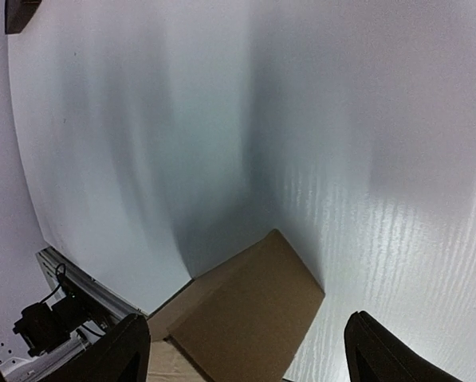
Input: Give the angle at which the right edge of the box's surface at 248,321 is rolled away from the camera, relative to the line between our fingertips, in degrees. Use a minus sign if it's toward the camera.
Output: 38
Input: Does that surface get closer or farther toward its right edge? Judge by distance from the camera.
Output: farther
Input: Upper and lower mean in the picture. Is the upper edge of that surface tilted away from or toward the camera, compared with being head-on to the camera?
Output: away from the camera
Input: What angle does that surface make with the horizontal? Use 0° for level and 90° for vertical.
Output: 88 degrees
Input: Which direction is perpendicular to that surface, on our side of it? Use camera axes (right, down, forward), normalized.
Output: x=0.59, y=-0.49, z=-0.64
